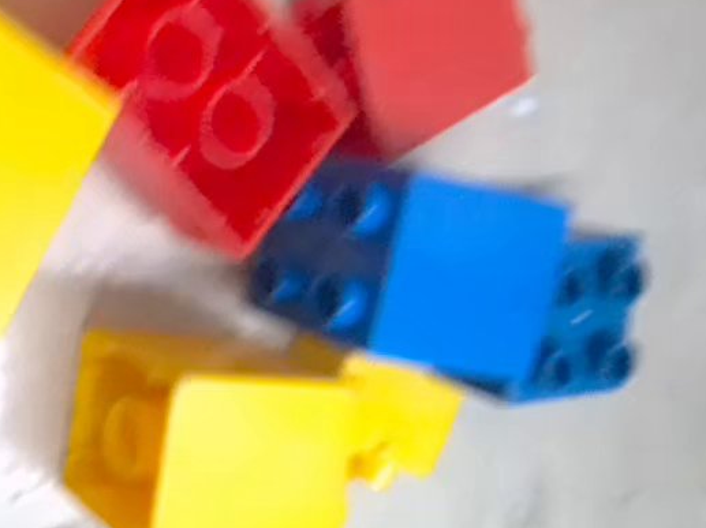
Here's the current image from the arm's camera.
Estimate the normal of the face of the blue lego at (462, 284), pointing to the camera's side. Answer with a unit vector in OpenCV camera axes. x=0.66, y=0.18, z=-0.73
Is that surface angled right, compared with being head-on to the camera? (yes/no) yes
